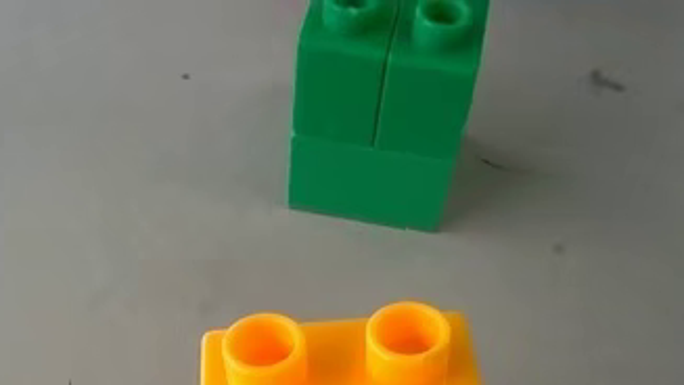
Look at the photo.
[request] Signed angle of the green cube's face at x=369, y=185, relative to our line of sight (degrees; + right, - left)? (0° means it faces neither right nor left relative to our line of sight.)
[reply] -7
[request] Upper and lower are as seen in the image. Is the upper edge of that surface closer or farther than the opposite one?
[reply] Closer
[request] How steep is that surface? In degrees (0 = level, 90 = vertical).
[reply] 78 degrees
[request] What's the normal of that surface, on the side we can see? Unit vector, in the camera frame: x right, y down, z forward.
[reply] [-0.13, 0.52, -0.85]
